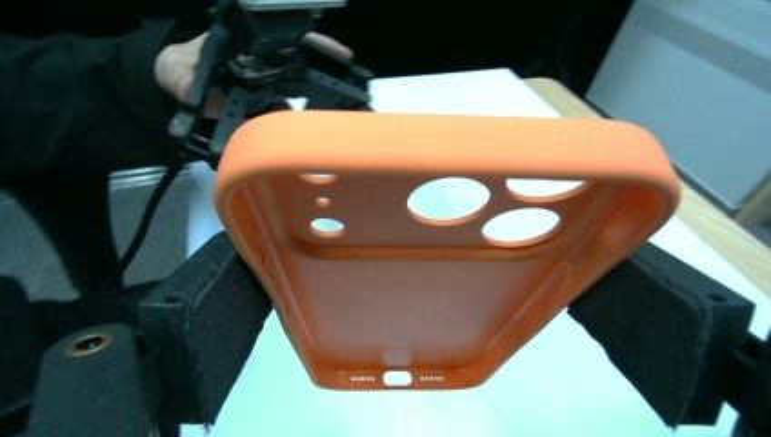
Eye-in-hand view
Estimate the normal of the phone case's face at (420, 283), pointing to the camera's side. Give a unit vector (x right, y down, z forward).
x=0.00, y=0.80, z=-0.60
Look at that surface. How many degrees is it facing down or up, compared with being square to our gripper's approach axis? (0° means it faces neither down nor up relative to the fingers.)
Down by 36°.
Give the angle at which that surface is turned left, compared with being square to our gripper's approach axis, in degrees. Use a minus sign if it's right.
0
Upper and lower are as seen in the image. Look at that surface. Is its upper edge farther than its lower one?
No.
